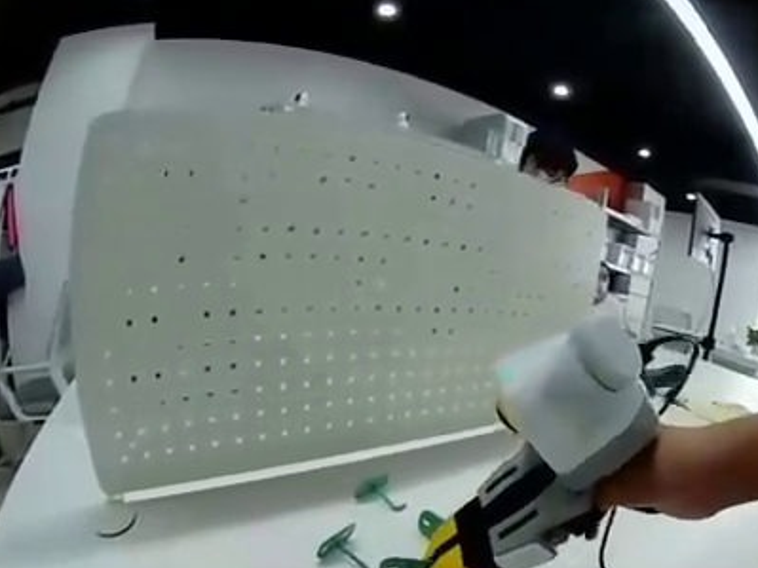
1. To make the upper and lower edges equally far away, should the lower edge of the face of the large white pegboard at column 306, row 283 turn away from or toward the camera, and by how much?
turn it toward the camera by 6 deg
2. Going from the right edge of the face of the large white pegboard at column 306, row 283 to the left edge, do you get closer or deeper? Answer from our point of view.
closer
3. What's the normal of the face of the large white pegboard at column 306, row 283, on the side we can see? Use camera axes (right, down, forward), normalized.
x=0.44, y=0.11, z=-0.89
